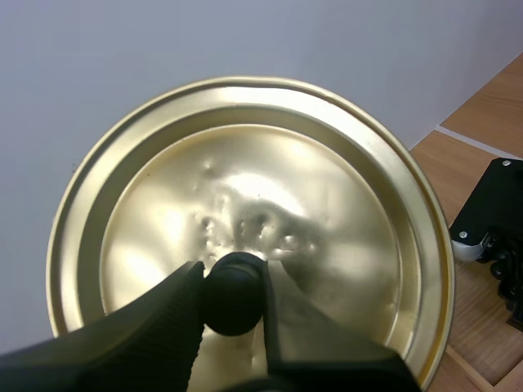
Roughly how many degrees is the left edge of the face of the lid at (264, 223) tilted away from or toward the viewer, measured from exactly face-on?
Away from the viewer by 6 deg
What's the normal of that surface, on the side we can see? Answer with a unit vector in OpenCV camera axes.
(-0.12, -0.01, -0.99)
